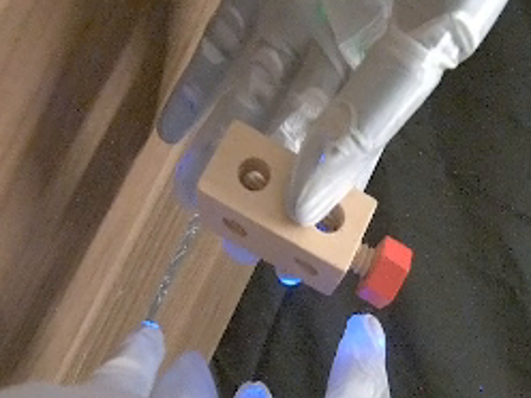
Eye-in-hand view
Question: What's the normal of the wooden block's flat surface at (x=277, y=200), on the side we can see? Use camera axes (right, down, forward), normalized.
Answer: [0.04, -0.47, -0.88]

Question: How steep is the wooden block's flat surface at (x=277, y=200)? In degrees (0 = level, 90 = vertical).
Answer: 86°.

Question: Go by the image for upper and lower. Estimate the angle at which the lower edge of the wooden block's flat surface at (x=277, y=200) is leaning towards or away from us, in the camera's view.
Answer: Towards us by 28°.

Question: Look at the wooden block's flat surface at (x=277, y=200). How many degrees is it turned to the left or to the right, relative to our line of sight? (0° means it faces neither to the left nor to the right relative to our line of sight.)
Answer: To the right by 4°.

